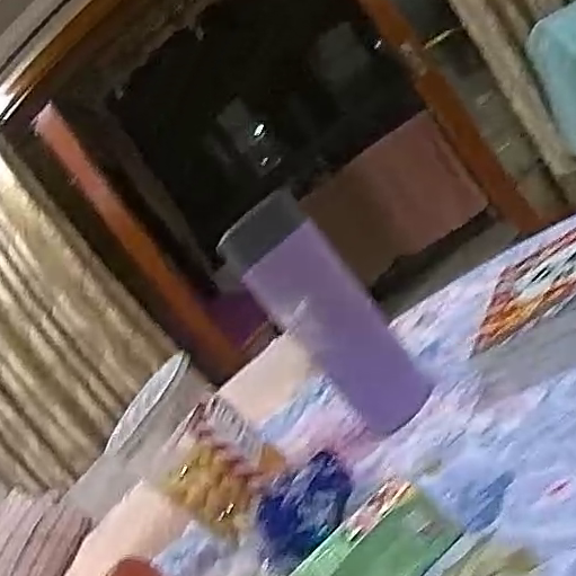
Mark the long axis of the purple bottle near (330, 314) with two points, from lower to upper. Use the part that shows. (412, 418) and (251, 210)
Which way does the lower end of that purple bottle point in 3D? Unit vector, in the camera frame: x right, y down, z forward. x=0.62, y=0.78, z=0.03
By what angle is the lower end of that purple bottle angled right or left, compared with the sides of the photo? 38 deg right
